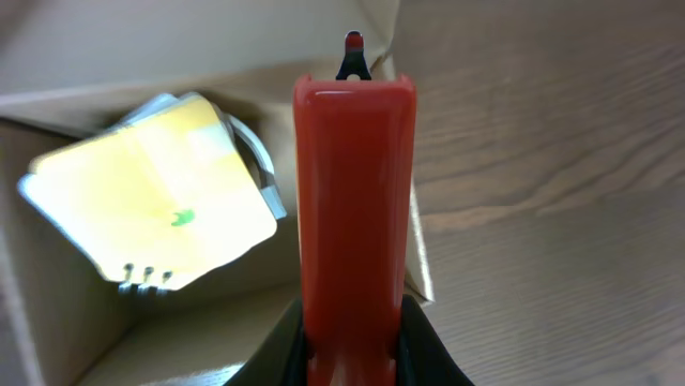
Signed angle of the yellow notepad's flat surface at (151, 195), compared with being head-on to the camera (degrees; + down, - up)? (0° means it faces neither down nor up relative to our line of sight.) 1
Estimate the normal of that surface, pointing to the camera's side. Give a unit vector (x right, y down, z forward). x=0.30, y=0.01, z=-0.95
